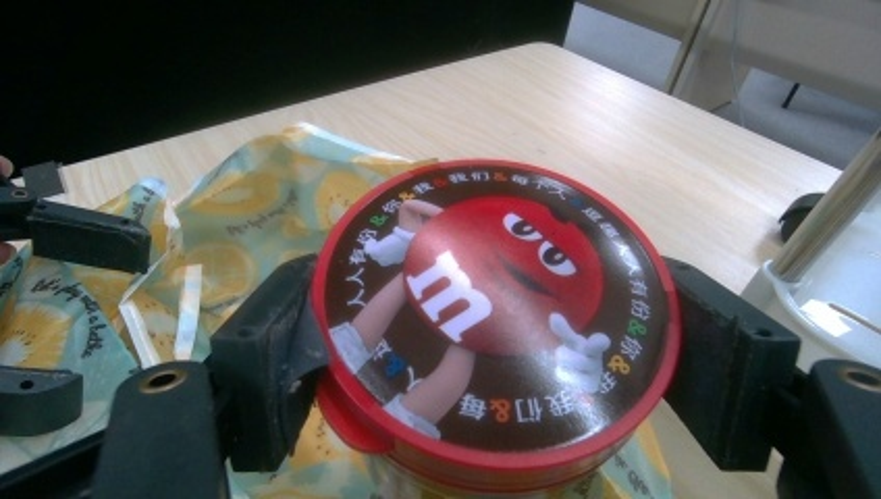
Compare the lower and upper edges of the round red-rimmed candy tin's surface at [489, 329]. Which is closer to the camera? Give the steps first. Normal (right, down, forward): (0.01, -0.63, -0.78)
Result: The lower edge.
